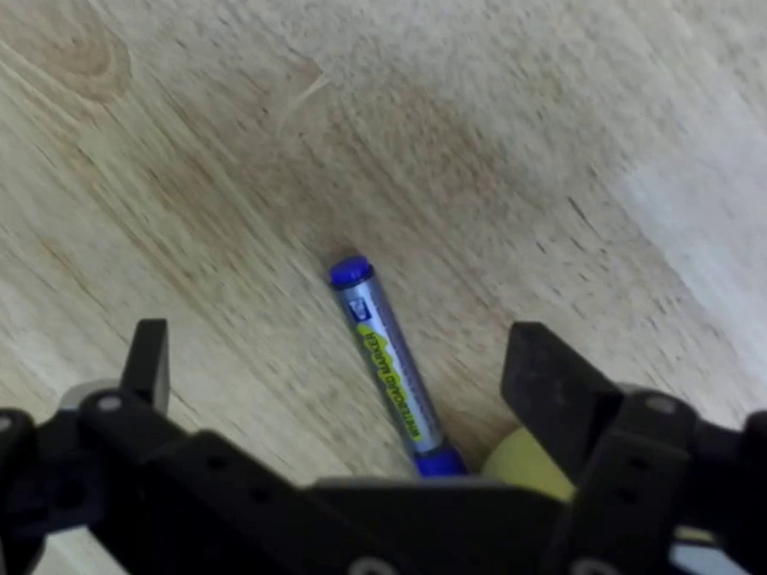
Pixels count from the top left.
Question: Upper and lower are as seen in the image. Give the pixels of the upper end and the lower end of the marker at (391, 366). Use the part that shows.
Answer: (343, 260) and (443, 481)

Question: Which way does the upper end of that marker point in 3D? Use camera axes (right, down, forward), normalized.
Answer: x=-0.36, y=-0.86, z=-0.35

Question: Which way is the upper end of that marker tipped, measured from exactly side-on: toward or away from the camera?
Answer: toward

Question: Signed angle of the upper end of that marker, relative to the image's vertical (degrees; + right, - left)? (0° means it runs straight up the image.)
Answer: -24

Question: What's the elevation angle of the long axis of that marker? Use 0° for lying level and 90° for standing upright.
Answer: 1 deg

